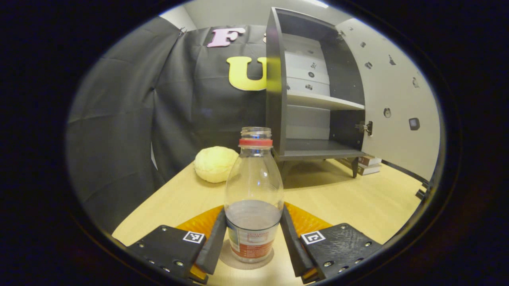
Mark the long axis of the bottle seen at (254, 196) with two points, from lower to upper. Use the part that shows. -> (250, 262) and (258, 127)
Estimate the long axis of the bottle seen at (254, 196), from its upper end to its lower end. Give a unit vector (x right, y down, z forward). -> (-0.04, 0.99, -0.14)
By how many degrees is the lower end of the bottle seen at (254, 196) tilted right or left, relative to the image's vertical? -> Left by 3 deg
